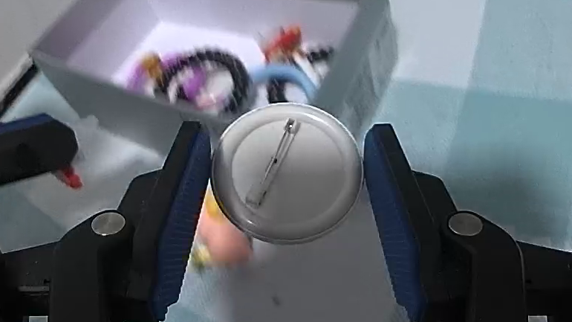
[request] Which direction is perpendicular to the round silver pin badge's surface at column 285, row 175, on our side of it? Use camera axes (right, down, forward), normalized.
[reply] [-0.02, -0.37, -0.93]
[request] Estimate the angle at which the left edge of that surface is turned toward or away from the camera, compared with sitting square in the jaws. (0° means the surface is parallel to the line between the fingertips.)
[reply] away from the camera by 1°
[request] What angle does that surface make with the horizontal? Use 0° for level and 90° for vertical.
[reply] 18°
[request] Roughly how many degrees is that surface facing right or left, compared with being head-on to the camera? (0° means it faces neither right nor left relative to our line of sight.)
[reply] left by 1°
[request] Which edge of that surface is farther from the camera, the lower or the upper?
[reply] the upper edge
